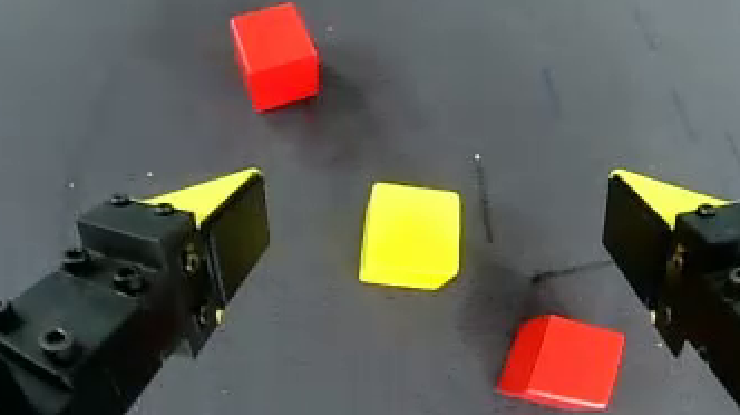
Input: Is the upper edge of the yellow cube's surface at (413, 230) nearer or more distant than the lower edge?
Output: More distant.
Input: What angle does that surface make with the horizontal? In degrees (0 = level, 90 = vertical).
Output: 1 degree.
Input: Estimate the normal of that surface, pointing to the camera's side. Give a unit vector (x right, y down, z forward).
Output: [0.06, -0.32, -0.95]
